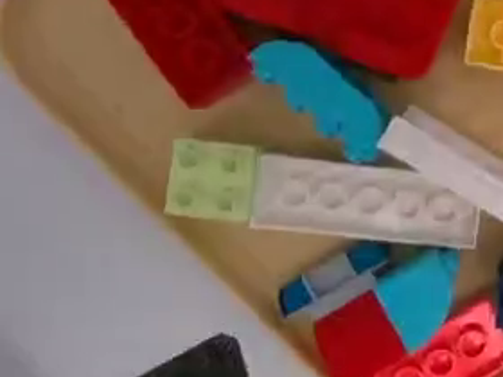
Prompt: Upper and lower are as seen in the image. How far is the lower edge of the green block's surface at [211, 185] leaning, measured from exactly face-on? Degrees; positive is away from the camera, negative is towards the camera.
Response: 7

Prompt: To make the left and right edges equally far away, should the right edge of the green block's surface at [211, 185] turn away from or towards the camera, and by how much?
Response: turn it 15 degrees away from the camera

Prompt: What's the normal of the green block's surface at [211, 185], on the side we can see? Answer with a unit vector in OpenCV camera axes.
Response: [-0.21, 0.12, -0.97]

